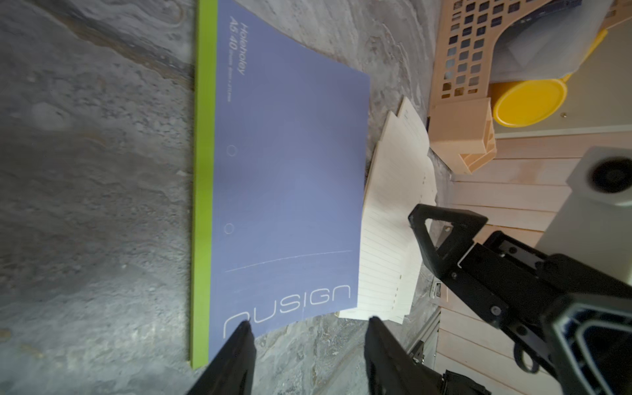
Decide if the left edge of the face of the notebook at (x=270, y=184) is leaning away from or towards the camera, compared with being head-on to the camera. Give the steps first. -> Normal (right, down, forward): x=0.73, y=0.09, z=-0.68
Result: towards the camera
